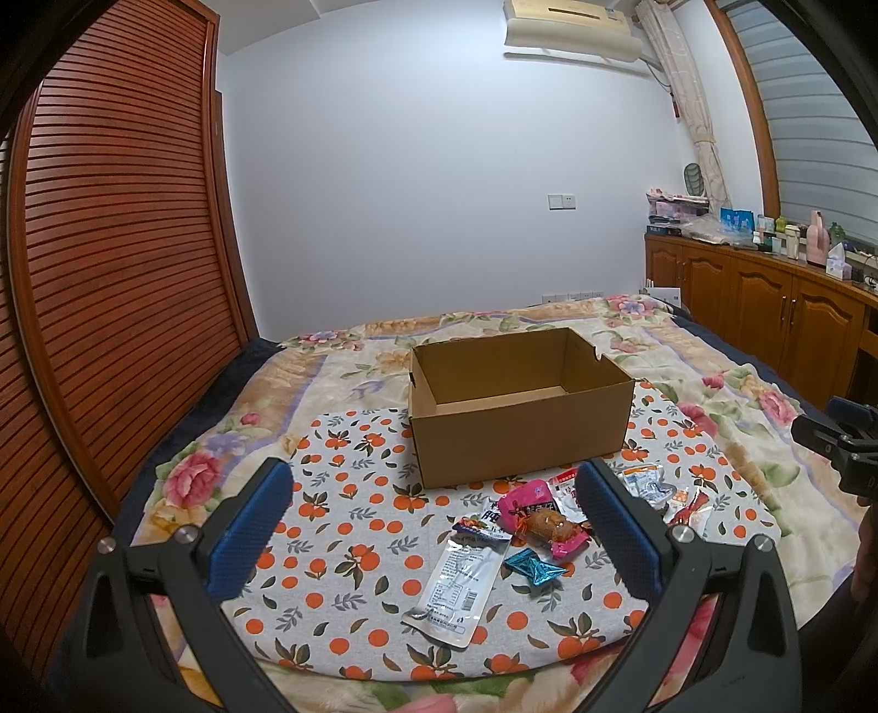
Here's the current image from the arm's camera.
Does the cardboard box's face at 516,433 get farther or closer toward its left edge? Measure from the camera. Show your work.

Normal (right, down, forward): x=0.08, y=0.42, z=-0.91
Result: Closer

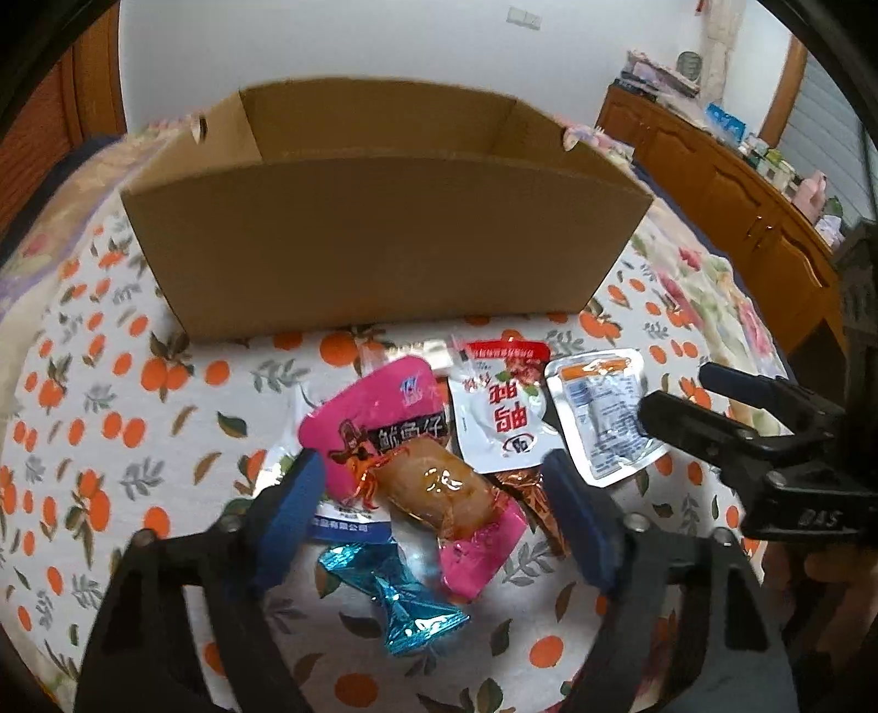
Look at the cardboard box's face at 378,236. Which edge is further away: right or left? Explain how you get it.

Normal (right, down, forward): x=0.23, y=0.84, z=-0.48
Result: Right

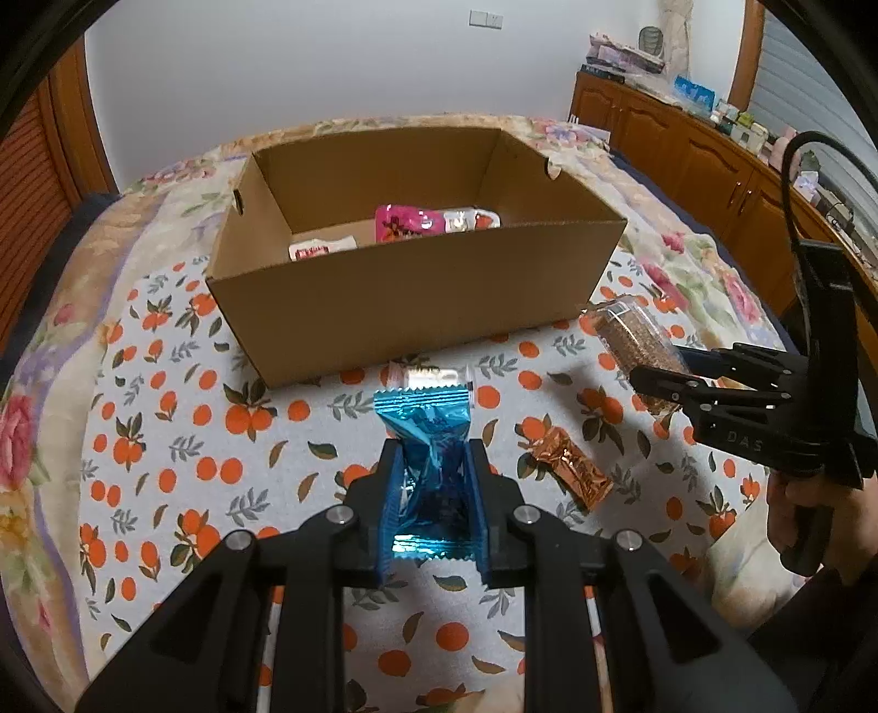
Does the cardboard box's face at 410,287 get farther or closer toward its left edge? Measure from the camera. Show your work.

Normal (right, down, forward): x=0.33, y=0.80, z=-0.50
Result: Closer

